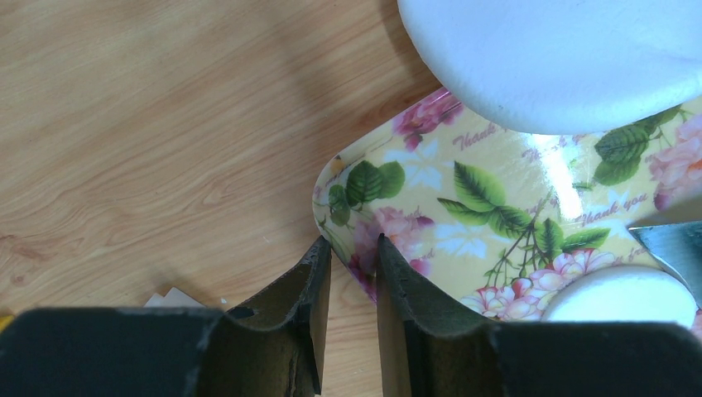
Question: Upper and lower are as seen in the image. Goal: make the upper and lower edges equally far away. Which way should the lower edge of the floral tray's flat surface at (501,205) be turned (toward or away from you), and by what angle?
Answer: turn it 25 degrees toward me

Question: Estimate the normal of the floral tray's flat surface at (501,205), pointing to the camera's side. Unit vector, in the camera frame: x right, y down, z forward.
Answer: [-0.10, 0.40, -0.91]

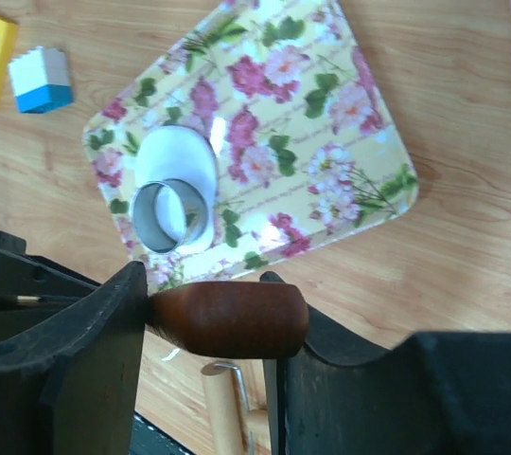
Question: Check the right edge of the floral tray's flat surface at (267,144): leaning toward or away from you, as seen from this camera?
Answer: toward

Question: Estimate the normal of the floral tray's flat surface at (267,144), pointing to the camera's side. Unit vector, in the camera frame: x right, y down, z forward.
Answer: [-0.47, 0.19, -0.86]

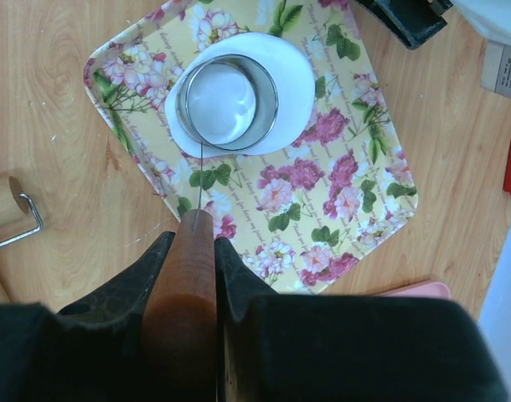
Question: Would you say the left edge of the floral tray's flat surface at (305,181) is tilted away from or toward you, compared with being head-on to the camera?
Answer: toward

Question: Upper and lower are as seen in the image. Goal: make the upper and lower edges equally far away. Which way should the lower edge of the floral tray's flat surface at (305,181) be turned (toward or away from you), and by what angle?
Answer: turn it 15 degrees toward me

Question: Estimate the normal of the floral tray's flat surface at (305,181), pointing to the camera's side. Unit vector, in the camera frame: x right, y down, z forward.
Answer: [0.43, 0.27, -0.86]

